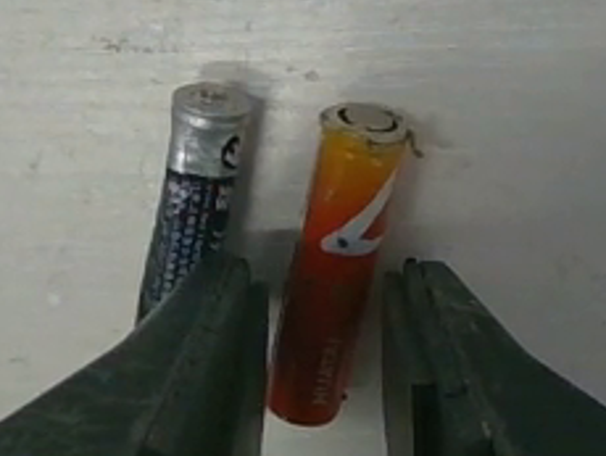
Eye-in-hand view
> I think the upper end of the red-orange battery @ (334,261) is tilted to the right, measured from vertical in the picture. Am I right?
Yes
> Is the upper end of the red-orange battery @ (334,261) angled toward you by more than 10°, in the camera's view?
Yes
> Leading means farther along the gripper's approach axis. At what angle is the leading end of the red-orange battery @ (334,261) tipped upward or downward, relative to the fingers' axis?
Upward by 63°
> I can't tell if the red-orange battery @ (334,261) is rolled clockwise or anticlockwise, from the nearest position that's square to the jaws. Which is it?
Clockwise
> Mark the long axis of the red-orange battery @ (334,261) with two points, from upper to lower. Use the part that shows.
(372,104) and (294,423)
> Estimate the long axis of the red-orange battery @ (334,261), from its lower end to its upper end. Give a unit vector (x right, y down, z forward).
[0.20, -0.87, -0.46]
